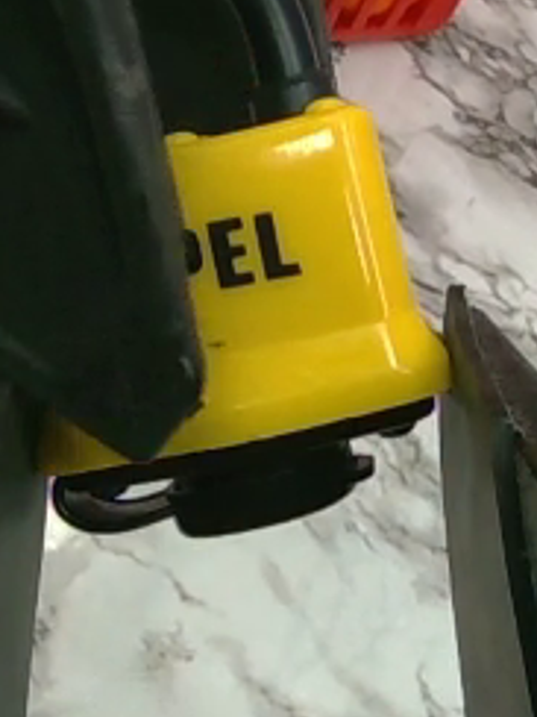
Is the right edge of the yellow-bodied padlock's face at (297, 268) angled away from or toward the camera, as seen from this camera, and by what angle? 3° toward the camera
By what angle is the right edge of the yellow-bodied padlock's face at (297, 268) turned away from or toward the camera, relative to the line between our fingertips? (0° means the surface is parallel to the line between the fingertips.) 2° toward the camera
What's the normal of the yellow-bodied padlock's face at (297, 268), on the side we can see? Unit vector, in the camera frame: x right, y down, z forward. (-0.07, 0.02, -1.00)
